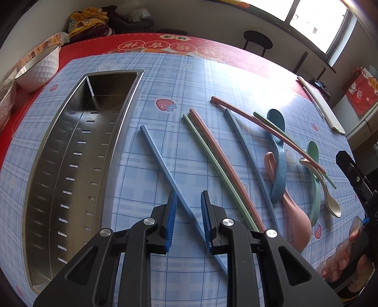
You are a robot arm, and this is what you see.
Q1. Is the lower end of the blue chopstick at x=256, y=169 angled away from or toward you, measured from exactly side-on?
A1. Toward me.

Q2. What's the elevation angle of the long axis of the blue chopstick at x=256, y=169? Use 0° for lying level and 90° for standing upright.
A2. 0 degrees.

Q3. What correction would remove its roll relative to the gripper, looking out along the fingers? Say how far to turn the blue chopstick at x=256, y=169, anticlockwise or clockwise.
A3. Turn it 20 degrees clockwise.

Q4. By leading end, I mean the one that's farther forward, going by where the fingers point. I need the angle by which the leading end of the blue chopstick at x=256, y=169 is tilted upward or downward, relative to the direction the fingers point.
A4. 50 degrees upward.

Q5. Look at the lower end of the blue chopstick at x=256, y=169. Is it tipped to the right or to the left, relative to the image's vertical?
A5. To the right.

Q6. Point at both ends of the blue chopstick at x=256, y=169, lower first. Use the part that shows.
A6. x=278, y=232 and x=225, y=108

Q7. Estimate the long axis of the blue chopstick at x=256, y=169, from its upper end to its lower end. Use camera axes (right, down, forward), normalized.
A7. [0.27, 0.87, -0.42]

